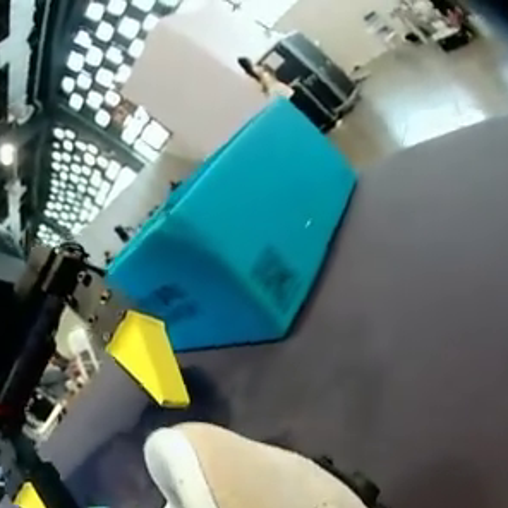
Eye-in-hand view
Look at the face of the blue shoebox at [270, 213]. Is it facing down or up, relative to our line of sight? Up
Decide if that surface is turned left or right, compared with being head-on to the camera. Right
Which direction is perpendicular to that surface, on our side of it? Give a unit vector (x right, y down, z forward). (0.64, -0.28, -0.72)
